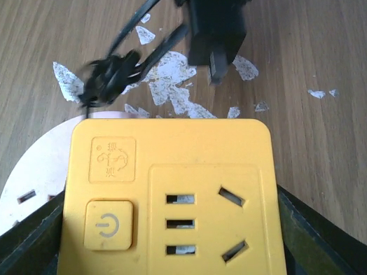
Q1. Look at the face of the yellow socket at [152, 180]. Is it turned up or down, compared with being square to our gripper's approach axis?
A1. Up

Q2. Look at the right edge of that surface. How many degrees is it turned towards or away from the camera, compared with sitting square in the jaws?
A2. Away by 2 degrees

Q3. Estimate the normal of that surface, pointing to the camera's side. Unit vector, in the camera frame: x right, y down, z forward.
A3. x=0.07, y=-0.21, z=-0.97

